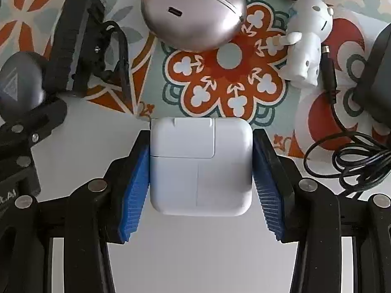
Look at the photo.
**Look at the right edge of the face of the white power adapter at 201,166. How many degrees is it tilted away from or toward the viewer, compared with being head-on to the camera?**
1 deg toward

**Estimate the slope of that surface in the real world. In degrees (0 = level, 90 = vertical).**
6 deg

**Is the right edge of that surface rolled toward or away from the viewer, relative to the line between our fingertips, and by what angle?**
1 deg toward

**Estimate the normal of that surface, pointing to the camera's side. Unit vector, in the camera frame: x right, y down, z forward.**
[-0.04, 0.05, -1.00]

